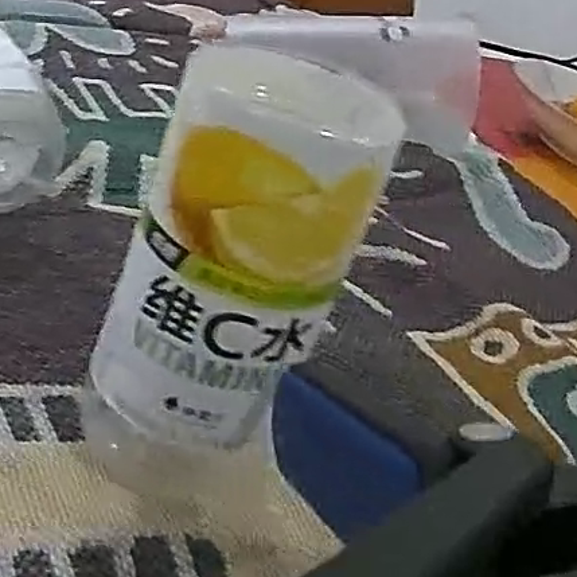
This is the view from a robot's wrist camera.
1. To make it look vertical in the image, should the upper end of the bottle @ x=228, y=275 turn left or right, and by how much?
turn it 24° left
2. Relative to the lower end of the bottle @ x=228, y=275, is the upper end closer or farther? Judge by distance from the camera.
closer
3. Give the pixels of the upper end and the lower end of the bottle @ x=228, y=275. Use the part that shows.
x=316, y=59 and x=130, y=486
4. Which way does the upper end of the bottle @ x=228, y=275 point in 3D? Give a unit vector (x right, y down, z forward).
(0.38, -0.82, -0.43)
